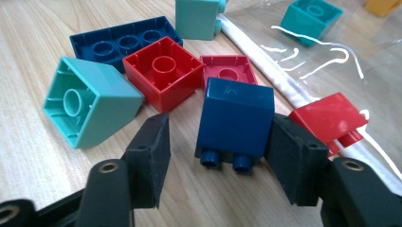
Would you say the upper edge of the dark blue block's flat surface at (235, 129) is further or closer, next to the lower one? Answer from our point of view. Closer
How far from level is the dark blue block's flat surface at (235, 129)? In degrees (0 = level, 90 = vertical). 47°
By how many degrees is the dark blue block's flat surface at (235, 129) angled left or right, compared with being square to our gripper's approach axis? Left by 5°
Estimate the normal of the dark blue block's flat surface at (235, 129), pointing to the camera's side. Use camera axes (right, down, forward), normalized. [-0.08, 0.22, -0.97]
